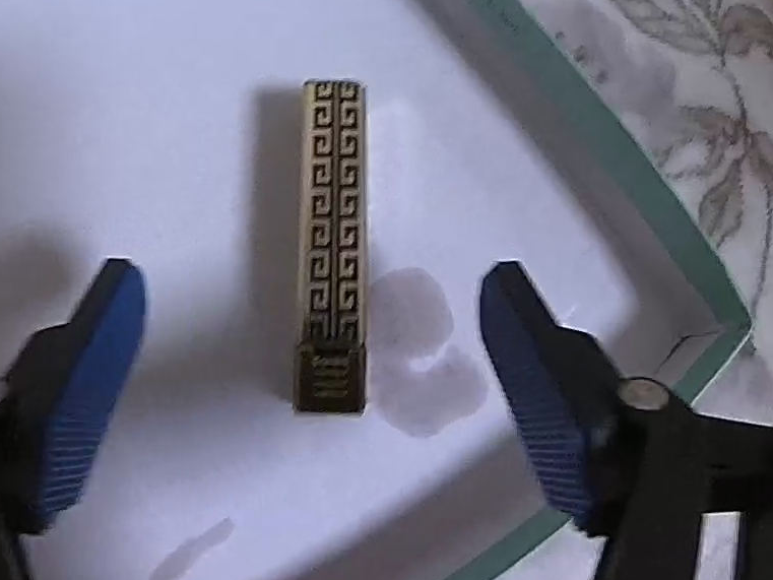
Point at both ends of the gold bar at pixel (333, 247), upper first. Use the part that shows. (333, 80) and (332, 413)
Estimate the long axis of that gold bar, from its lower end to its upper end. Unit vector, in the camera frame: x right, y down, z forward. x=-0.02, y=-0.99, z=0.11
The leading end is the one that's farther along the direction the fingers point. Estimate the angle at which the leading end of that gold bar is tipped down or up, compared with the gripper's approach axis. 52 degrees up
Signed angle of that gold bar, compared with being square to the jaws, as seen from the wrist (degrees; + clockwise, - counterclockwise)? 1
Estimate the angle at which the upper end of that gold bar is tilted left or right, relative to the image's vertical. 0 degrees
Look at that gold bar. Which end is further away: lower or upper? the upper end
